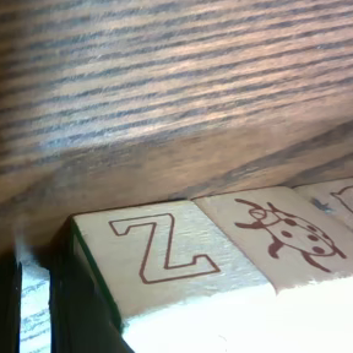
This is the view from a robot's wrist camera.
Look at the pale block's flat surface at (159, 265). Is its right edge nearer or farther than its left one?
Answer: farther
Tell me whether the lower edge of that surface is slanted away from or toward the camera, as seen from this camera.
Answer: toward
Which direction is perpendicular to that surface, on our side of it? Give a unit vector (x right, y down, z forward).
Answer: [0.15, -0.85, -0.51]
